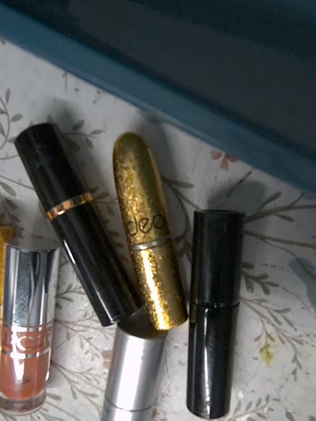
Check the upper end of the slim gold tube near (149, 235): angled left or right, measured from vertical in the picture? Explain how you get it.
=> Ends: upper (128, 133); lower (169, 329)
Result: Left.
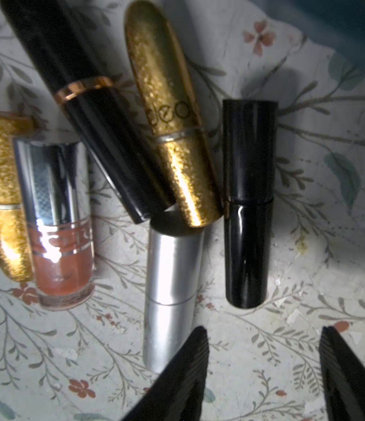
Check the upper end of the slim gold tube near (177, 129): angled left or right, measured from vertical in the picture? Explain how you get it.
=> Ends: upper (138, 0); lower (205, 225)
Result: Left.
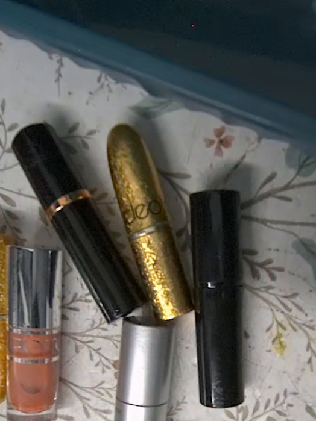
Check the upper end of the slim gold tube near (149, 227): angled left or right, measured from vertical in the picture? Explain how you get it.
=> Ends: upper (117, 125); lower (177, 317)
Result: Left.
